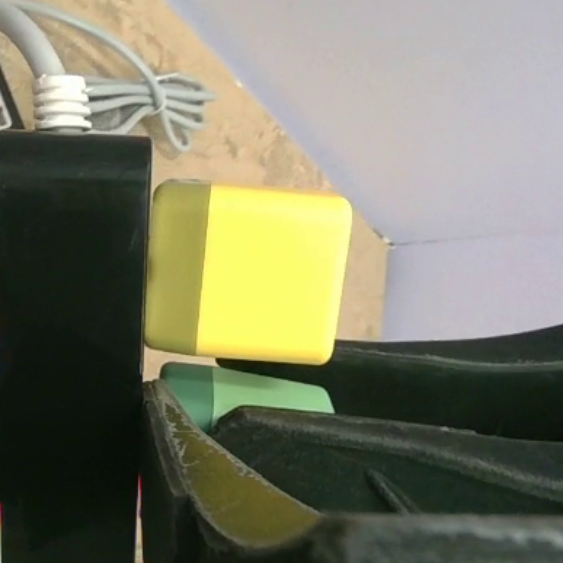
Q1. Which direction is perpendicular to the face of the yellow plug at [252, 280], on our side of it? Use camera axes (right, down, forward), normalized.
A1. [0.26, 0.16, -0.95]

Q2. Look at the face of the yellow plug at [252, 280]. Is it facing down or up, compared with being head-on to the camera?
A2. Down.

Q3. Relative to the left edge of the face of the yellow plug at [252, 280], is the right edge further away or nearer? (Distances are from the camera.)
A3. Further away.

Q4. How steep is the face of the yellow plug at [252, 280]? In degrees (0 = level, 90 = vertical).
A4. 49 deg.

